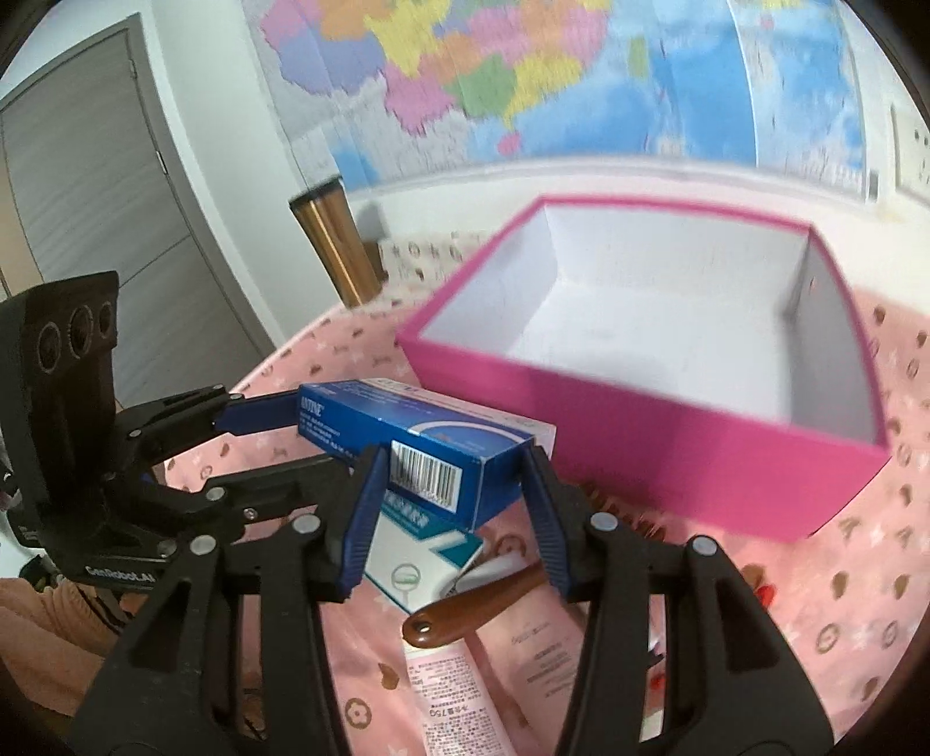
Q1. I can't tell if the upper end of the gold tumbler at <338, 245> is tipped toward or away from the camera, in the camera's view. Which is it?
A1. Toward

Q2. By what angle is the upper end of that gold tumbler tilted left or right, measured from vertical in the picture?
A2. Left by 25°

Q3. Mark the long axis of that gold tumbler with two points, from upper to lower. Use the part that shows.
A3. <312, 187> and <366, 302>

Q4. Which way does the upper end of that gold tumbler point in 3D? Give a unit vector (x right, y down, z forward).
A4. (-0.26, -0.70, -0.67)

